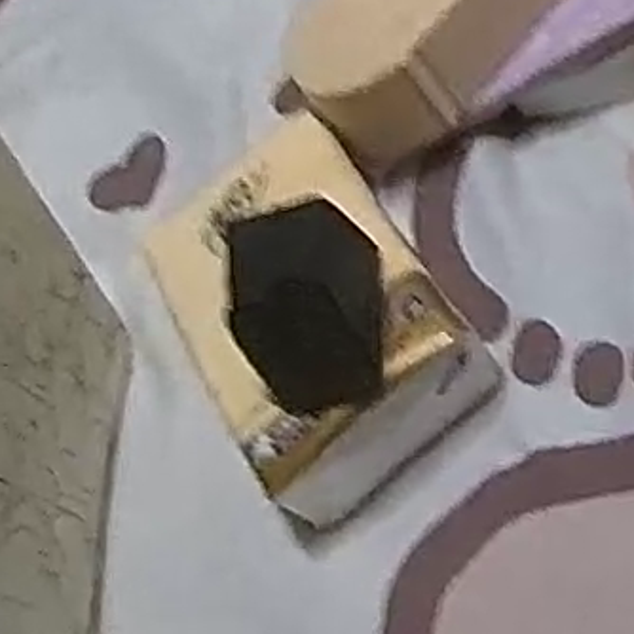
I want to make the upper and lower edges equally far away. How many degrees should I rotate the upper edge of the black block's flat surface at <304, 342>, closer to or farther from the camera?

turn it 34 deg farther from the camera

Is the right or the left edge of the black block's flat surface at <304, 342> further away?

left

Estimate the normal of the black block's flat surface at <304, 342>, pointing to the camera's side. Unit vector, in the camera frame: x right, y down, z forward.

(-0.19, 0.54, -0.82)

